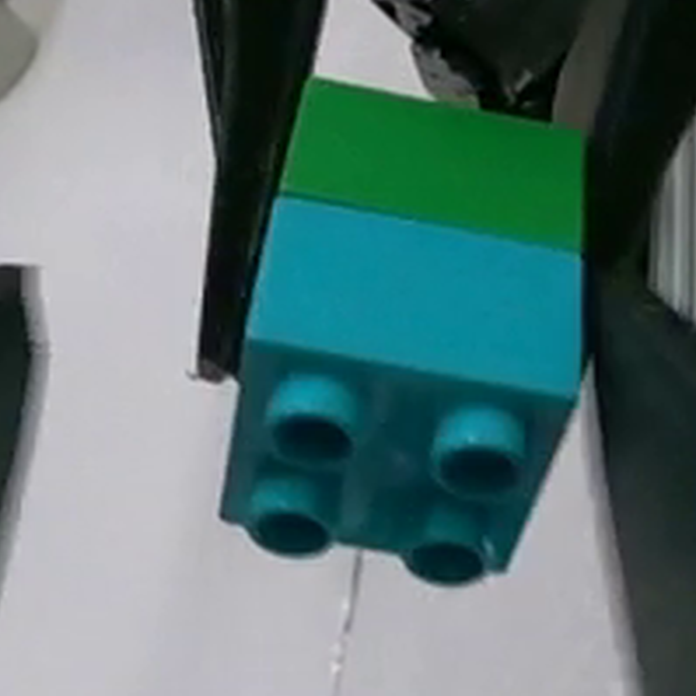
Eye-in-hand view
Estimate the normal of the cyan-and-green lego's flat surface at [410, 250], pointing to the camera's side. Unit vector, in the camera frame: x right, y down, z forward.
(0.13, -0.62, -0.77)
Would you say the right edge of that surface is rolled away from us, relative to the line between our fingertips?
yep
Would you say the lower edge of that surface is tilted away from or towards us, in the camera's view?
towards
